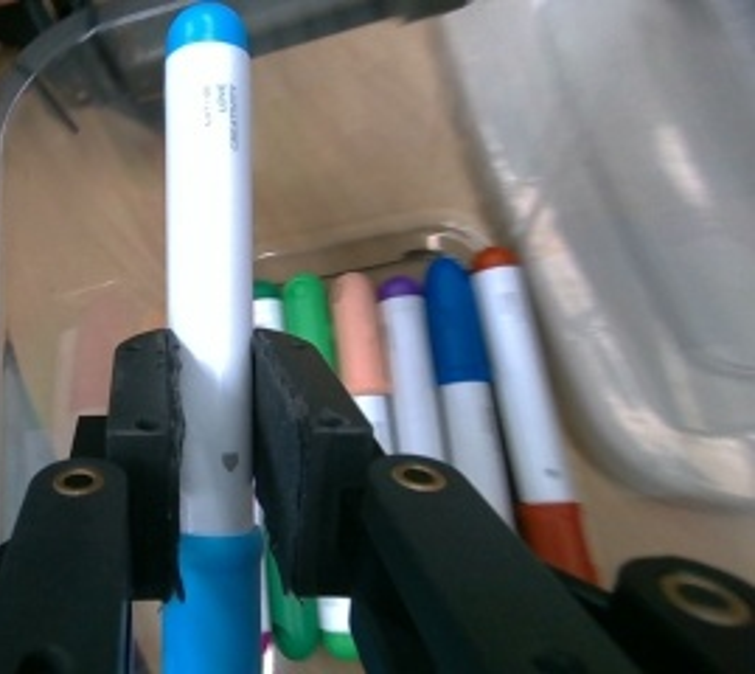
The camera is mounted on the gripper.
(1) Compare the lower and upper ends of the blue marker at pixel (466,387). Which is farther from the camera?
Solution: The upper end.
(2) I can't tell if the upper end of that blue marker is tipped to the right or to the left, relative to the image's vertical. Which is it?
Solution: To the left.
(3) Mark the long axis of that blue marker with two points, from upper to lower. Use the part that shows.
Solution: (441,258) and (492,524)
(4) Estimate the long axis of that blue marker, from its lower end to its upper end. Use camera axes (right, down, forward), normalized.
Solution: x=-0.14, y=-0.96, z=0.26
